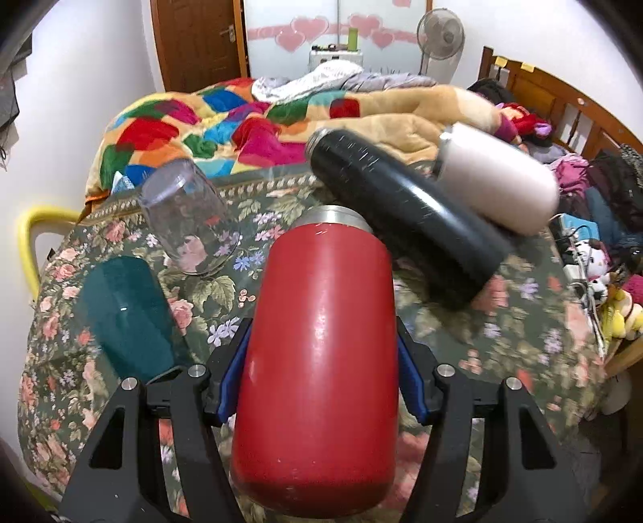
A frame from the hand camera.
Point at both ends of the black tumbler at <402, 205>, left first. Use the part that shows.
<309, 138> and <486, 284>
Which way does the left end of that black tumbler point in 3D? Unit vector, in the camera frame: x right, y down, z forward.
[-0.58, -0.68, 0.45]
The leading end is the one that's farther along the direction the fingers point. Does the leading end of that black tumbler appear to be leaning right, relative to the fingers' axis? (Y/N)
N
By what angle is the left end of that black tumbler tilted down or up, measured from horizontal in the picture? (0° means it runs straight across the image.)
40 degrees up
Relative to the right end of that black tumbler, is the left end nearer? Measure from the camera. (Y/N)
N
